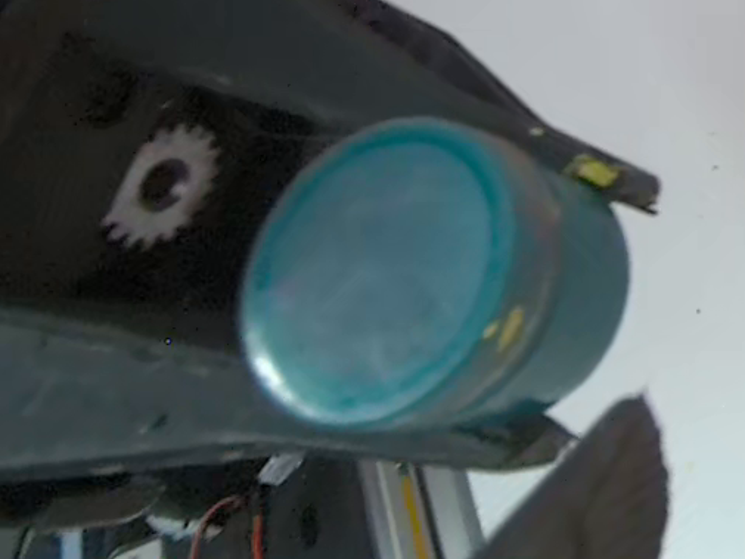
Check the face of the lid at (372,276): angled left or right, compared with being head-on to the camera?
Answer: Left
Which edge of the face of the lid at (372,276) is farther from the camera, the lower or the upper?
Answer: Upper
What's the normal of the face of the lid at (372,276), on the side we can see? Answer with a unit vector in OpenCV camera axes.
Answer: (-0.59, -0.15, -0.79)
